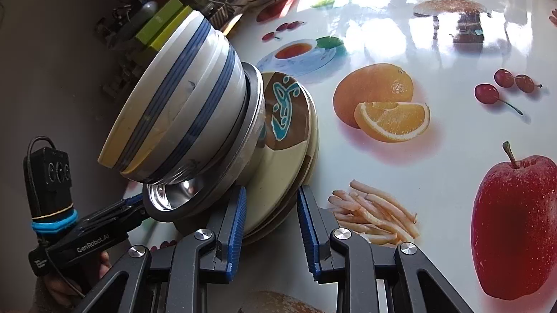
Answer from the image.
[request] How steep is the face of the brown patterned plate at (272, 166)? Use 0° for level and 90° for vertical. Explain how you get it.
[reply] Normal (right, down, forward): (-0.50, -0.37, -0.78)
Up: (-0.52, -0.44, -0.73)
Result: 5 degrees
